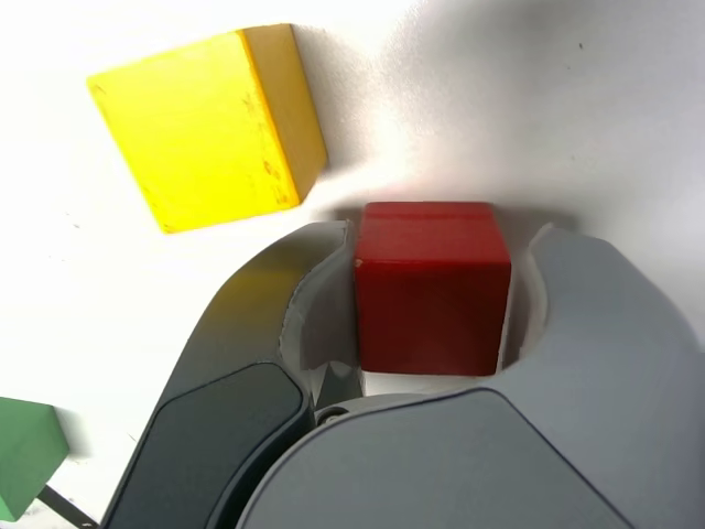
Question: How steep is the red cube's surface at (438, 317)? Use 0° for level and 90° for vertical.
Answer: 3 degrees

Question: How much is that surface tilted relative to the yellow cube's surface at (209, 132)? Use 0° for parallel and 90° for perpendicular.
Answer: 2 degrees

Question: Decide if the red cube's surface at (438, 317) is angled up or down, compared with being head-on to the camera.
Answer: down

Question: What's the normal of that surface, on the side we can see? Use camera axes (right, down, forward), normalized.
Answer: (-0.08, 0.48, -0.87)

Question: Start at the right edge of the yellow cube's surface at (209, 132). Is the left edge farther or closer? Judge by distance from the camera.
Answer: farther

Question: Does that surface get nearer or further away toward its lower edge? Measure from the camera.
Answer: further away

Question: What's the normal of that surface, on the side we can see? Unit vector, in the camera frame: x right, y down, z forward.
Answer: (-0.11, 0.49, -0.87)

